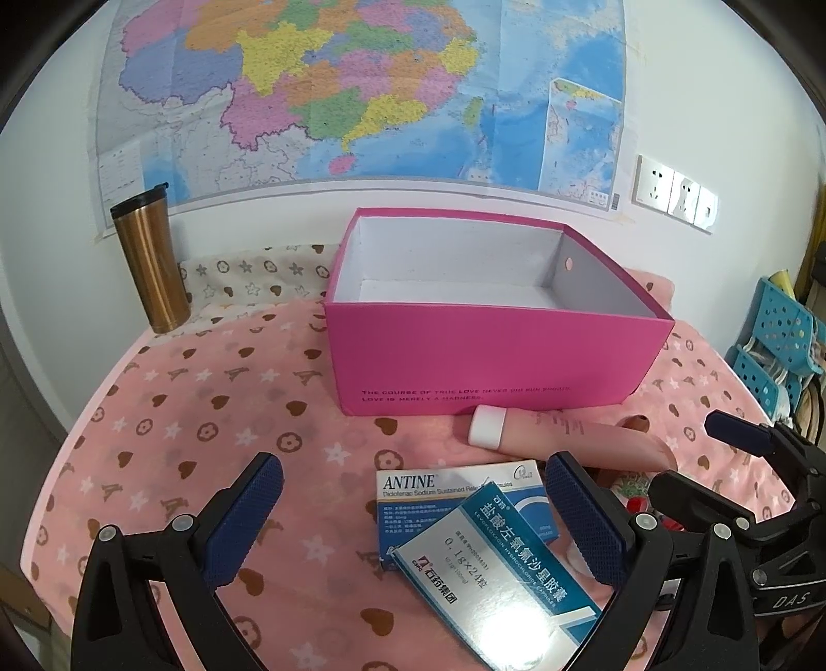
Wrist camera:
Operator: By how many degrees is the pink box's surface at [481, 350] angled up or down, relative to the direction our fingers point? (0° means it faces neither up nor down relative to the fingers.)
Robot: down by 26°
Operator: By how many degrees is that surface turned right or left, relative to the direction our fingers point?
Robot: right by 2°
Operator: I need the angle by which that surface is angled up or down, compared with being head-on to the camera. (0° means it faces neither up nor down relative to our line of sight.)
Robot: down by 41°
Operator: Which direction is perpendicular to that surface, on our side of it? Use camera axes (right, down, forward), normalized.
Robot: (0.04, 0.60, -0.80)
